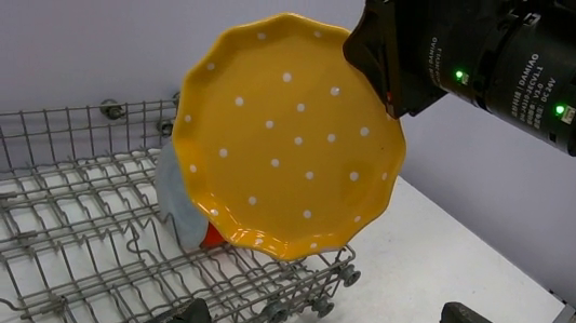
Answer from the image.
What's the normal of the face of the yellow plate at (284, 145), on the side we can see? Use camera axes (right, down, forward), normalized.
[-0.23, 0.02, -0.97]
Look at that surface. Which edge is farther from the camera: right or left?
Left
